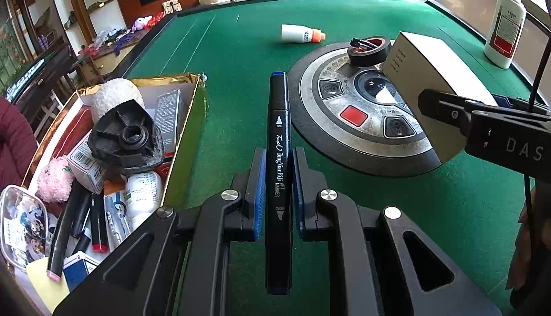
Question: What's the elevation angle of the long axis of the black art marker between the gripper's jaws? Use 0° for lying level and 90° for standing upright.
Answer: 9°

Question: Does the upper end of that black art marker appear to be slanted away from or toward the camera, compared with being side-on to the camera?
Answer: Away

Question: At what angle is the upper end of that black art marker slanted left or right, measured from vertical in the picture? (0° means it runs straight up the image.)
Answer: 0°

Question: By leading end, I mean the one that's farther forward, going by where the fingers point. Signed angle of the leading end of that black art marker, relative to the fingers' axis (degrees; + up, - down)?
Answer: 37

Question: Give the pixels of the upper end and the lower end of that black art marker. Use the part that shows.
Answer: x=279, y=71 and x=278, y=294

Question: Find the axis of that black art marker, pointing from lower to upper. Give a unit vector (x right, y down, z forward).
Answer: x=0.01, y=-0.92, z=0.38

